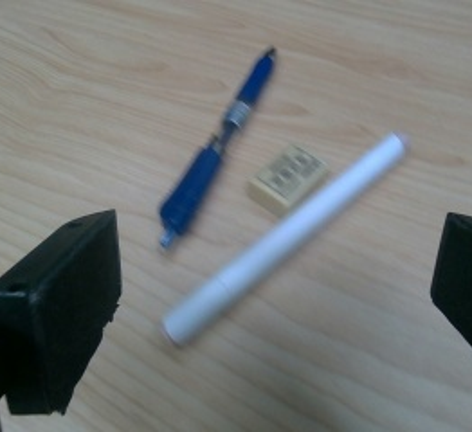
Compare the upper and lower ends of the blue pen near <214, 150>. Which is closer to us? lower
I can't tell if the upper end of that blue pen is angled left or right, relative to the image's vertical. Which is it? right
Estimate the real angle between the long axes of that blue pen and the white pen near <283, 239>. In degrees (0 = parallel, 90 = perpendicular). 25 degrees
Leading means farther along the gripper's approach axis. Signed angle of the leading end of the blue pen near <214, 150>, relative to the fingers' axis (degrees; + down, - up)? -39
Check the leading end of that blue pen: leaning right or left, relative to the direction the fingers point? right
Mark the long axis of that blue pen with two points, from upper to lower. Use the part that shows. <275, 49> and <158, 245>
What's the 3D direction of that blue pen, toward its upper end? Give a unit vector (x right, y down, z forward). x=0.38, y=-0.77, z=0.51
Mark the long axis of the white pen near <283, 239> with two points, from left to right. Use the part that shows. <167, 337> and <403, 138>
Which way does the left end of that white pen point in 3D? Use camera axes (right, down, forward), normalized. x=-0.73, y=0.55, z=-0.41
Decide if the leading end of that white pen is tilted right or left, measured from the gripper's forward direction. right
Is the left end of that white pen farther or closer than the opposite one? closer
